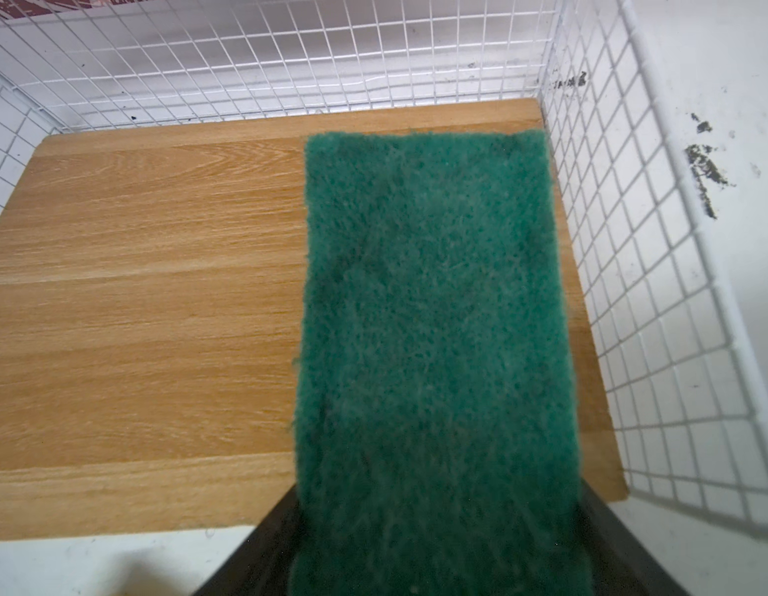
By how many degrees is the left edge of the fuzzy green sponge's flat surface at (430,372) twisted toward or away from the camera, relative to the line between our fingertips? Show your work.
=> Normal (right, down, forward): x=-0.16, y=-0.23, z=-0.96
Line between the fingertips: x=0.99, y=0.00, z=-0.16
Result: 0°
